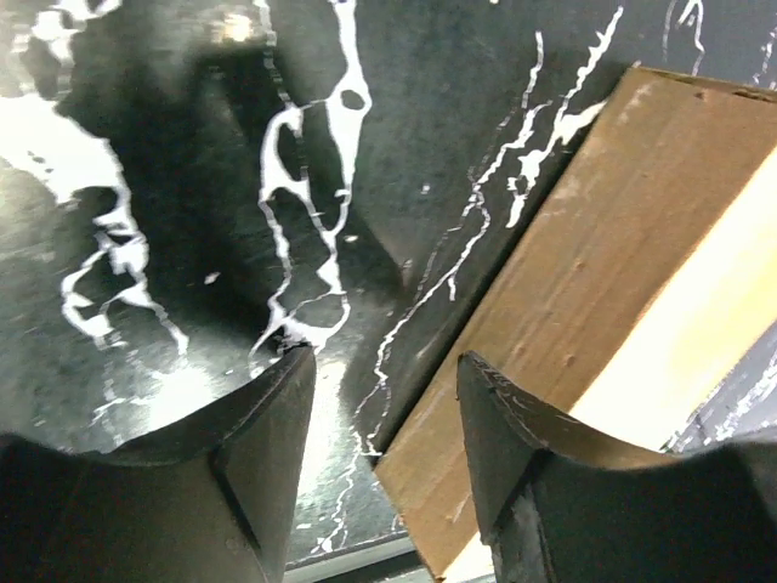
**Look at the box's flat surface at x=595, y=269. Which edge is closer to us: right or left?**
The right edge.

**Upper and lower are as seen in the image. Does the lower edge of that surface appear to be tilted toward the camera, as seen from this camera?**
Yes.

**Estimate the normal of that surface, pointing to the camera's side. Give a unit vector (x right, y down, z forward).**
x=-0.76, y=-0.18, z=-0.63

